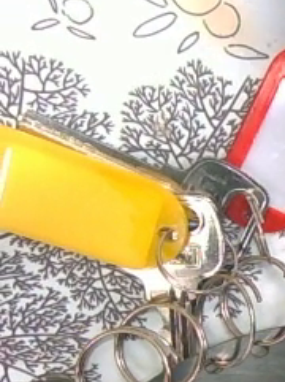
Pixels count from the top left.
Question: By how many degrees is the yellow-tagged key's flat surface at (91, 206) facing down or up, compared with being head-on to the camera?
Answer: 3 degrees down

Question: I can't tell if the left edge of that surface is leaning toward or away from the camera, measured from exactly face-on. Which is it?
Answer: away

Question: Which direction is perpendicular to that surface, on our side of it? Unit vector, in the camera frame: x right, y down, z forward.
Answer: [-0.14, 0.03, -0.99]

